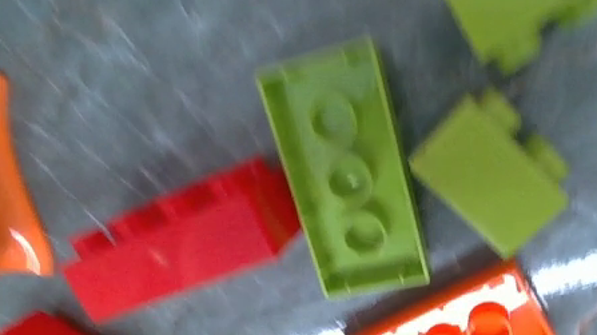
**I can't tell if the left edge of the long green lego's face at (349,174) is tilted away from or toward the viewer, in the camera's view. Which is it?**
Away.

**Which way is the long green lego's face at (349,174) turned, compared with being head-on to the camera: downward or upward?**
Down.

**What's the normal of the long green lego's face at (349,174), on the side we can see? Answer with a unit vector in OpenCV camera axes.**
[-0.29, 0.20, -0.93]

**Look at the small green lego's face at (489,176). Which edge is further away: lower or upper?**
Lower.

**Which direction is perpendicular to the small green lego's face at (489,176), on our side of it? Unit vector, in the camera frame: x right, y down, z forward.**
[-0.30, 0.21, -0.93]

